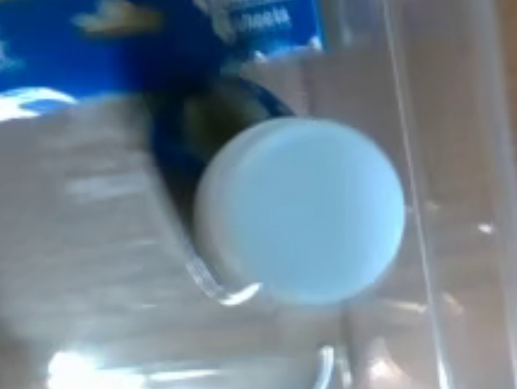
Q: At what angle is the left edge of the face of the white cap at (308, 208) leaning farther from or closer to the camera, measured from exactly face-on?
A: 14 degrees closer
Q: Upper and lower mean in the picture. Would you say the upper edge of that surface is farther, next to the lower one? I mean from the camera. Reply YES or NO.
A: NO
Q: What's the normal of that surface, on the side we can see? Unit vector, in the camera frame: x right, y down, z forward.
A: [0.18, 0.16, -0.97]
